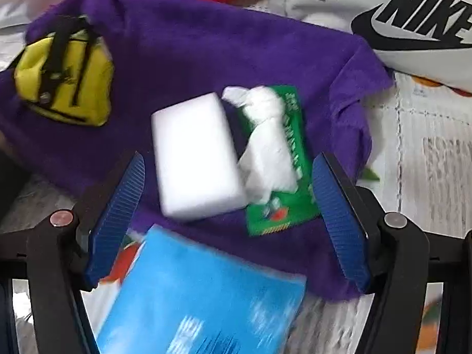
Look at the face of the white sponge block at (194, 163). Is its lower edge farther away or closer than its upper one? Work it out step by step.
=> Normal (right, down, forward): (-0.21, -0.31, -0.93)
Result: closer
